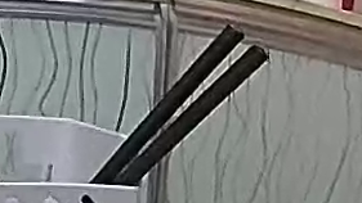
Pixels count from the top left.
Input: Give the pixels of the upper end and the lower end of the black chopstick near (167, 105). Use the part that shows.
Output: (238, 29) and (96, 184)
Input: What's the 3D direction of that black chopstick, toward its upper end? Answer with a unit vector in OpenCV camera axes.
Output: x=0.65, y=-0.74, z=-0.17
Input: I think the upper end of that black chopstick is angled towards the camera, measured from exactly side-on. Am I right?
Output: Yes
